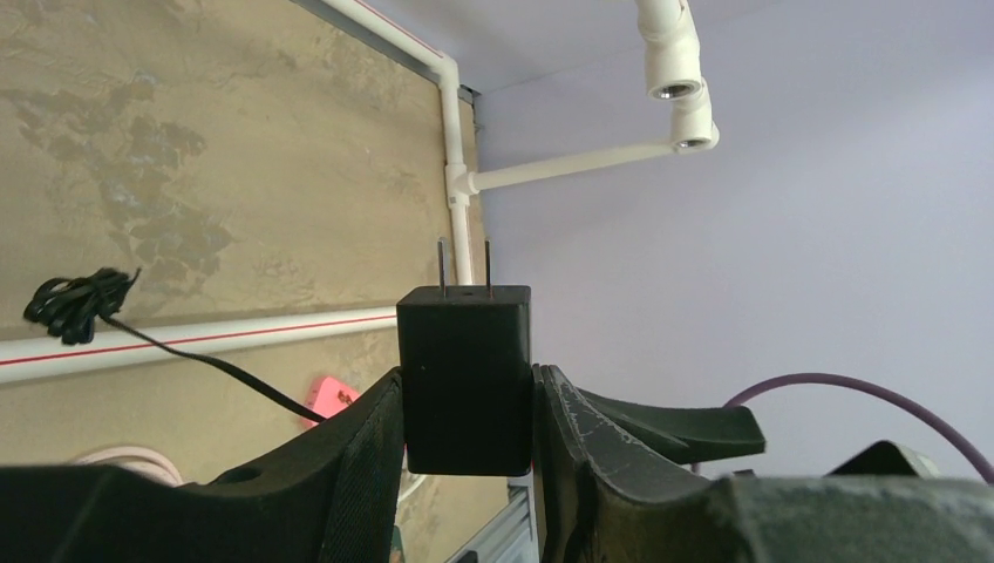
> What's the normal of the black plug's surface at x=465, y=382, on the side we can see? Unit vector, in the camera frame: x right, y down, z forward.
(-0.01, 0.19, -0.98)
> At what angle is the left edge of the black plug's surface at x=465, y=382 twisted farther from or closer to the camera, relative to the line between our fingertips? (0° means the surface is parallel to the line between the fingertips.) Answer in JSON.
{"direction": "farther", "degrees": 1}
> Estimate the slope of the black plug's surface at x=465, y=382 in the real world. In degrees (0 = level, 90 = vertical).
65°
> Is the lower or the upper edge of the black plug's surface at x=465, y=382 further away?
lower
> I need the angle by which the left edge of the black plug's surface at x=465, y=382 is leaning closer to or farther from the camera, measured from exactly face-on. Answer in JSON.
{"direction": "farther", "degrees": 4}
